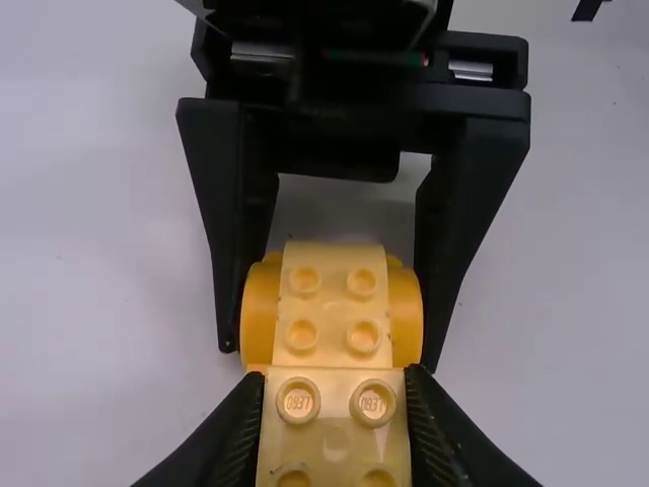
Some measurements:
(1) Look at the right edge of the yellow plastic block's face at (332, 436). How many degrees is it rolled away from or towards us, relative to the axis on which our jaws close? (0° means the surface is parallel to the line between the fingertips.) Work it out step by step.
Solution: Normal (right, down, forward): [0.05, -0.52, -0.85]
Line between the fingertips: [1.00, -0.01, -0.03]
Result: Away from us by 4 degrees
